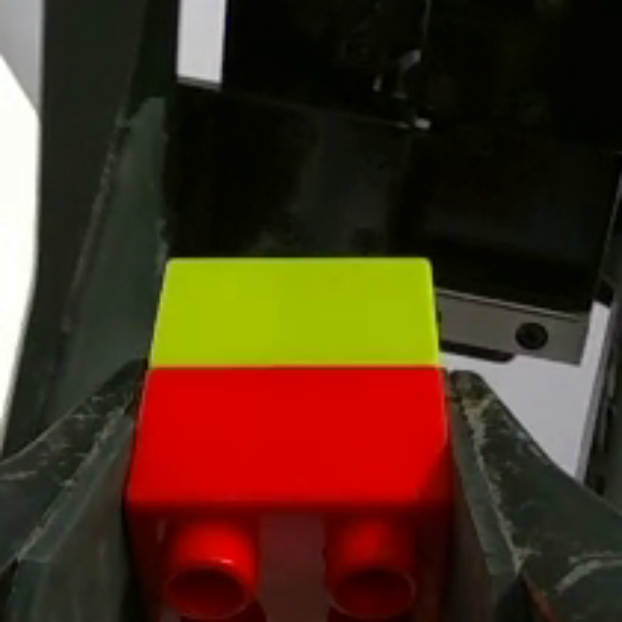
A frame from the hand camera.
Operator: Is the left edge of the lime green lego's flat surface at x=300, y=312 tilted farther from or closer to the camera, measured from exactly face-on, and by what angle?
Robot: farther by 3 degrees
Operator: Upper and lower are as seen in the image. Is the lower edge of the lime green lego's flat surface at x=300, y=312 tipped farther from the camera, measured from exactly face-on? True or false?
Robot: false
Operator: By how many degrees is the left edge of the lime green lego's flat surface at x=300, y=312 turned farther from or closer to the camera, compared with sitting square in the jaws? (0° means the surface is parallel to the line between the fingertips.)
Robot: 0 degrees
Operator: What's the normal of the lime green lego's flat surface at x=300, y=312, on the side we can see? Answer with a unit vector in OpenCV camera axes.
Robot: [-0.03, -0.78, -0.62]
